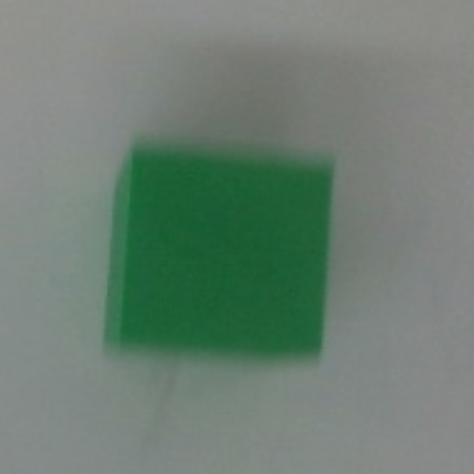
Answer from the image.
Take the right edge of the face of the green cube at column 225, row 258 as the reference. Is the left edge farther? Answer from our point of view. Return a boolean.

false

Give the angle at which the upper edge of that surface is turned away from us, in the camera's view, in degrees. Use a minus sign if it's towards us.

7

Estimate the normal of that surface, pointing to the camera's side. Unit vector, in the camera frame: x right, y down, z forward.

[0.18, -0.14, -0.97]

